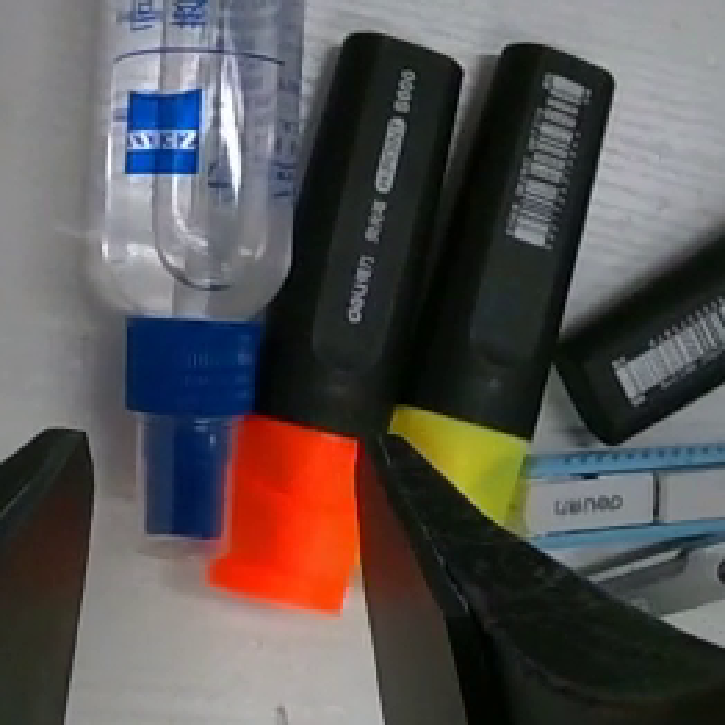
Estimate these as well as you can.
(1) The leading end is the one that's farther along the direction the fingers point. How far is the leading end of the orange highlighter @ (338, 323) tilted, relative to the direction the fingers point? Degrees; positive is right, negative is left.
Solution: 19
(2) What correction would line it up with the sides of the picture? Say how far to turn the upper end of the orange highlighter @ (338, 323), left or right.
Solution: Turn it left by 15°.
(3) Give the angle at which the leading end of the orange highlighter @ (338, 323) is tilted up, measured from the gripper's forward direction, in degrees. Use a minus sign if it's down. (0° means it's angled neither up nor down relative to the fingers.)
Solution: 36
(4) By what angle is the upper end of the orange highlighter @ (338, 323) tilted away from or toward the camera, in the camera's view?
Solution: Away from the camera by 5°.
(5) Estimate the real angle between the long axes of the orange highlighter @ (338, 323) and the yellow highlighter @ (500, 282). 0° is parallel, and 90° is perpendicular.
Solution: 2°.
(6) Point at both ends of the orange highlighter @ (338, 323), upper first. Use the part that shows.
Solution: (412, 42) and (264, 600)
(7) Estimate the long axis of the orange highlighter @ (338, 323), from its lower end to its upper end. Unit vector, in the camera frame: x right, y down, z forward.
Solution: [0.25, -0.97, 0.06]
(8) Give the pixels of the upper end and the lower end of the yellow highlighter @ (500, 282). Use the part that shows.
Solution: (563, 50) and (438, 505)
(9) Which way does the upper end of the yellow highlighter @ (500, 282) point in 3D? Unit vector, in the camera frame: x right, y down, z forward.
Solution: [0.27, -0.96, 0.08]
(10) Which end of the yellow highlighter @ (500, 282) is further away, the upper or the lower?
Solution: The upper end.
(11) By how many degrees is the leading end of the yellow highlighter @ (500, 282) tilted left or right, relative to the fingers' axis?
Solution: Right by 20°.
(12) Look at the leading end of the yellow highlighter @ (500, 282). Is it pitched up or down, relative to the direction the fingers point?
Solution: Up.
